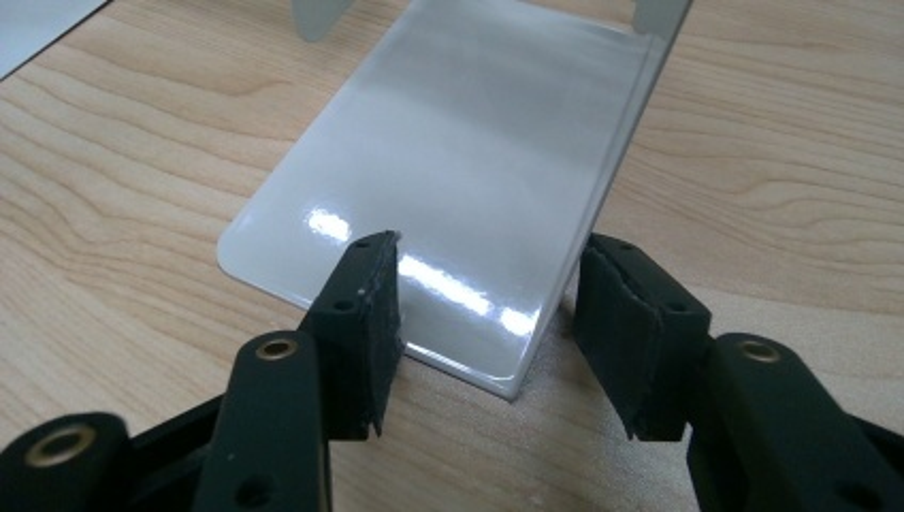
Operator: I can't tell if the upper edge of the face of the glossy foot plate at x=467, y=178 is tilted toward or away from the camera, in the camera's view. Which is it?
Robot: Away
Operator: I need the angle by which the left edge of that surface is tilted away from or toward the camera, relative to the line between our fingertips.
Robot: Away by 2°
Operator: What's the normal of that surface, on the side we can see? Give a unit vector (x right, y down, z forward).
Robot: (-0.02, -0.49, -0.87)
